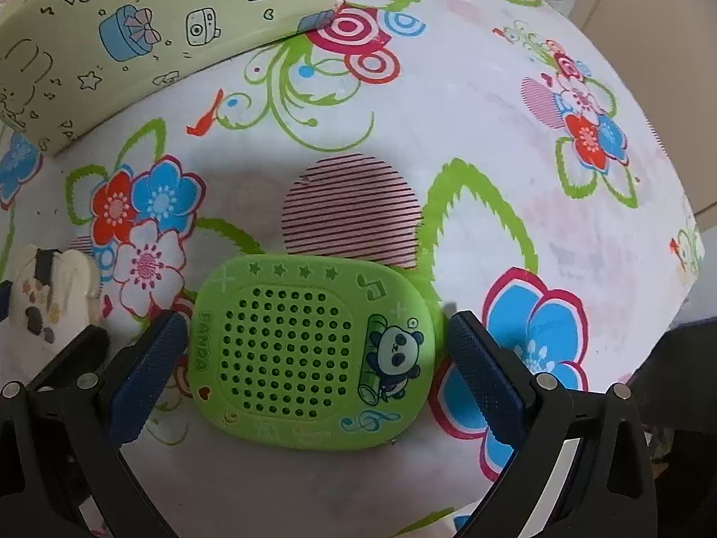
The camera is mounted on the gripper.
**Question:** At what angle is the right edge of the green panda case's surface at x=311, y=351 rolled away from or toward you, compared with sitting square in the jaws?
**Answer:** toward me by 4 degrees

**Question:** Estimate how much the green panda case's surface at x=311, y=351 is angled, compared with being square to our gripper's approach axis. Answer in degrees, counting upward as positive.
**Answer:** 34

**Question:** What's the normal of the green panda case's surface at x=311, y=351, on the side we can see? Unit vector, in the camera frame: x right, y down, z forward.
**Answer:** (0.07, -0.19, -0.98)

